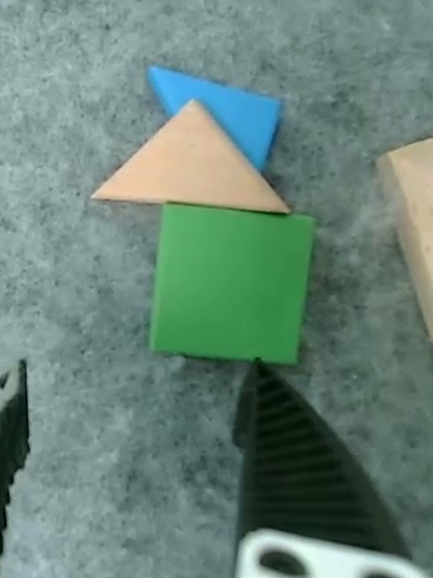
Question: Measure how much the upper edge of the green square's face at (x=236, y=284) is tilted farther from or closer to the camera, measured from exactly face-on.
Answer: 1° closer

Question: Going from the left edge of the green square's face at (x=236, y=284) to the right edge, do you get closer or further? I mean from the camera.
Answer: further

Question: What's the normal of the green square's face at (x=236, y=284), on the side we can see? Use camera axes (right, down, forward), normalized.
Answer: [0.14, 0.03, -0.99]

